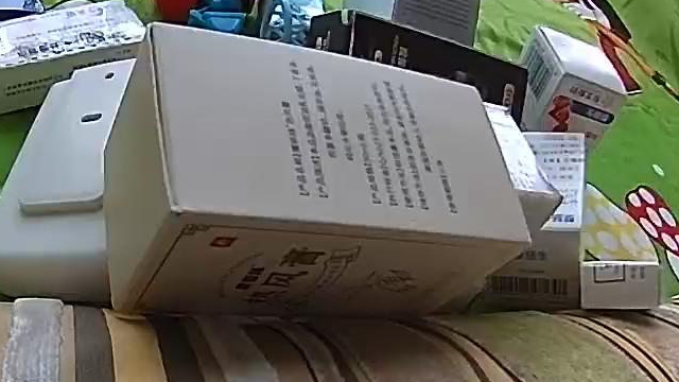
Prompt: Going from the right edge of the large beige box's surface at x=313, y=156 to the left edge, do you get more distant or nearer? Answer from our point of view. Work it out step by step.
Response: Normal (right, down, forward): (0.49, -0.48, -0.73)
Result: Nearer.

